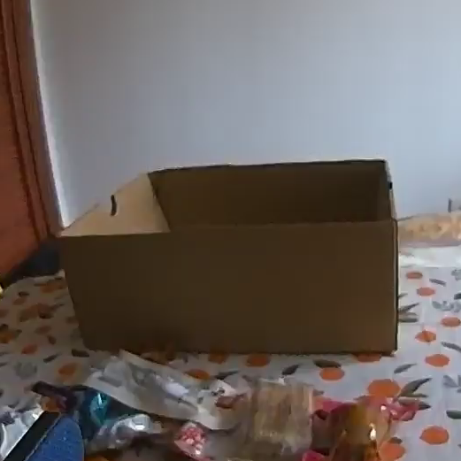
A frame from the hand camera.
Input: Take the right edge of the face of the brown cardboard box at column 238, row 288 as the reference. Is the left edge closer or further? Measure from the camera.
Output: Further
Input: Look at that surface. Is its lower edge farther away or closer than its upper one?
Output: Farther away
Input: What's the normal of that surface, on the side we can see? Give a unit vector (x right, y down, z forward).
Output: [-0.21, 0.38, -0.90]
